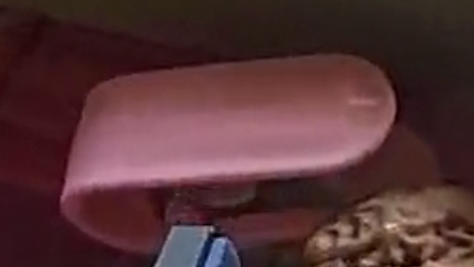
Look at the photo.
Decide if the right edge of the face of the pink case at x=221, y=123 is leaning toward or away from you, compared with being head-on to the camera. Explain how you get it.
Normal (right, down, forward): [-0.35, -0.56, -0.75]
Result: toward
